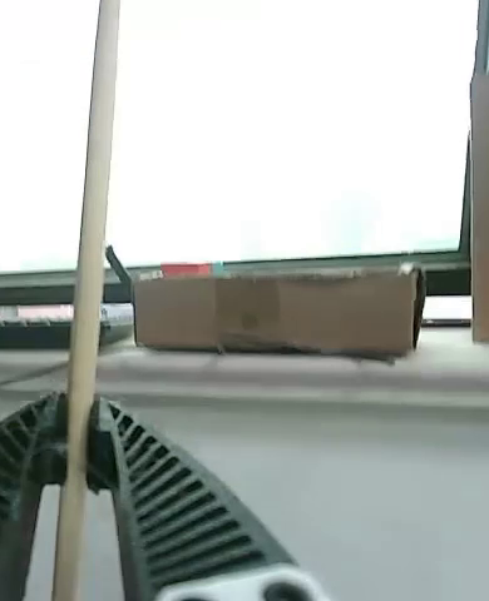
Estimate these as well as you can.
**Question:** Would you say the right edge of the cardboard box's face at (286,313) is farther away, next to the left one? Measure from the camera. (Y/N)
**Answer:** N

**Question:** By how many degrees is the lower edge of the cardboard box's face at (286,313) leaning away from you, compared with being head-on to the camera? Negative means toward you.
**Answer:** 11

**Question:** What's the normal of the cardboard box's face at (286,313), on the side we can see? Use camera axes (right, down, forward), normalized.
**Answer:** [-0.22, 0.17, -0.96]

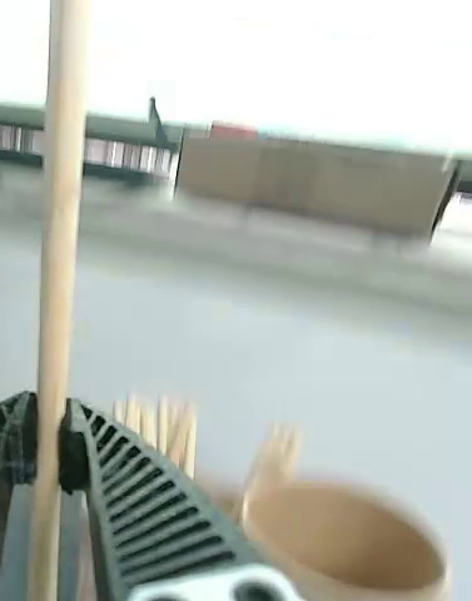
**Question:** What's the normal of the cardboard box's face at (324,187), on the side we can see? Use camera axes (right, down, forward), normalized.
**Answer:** [-0.27, 0.29, -0.92]

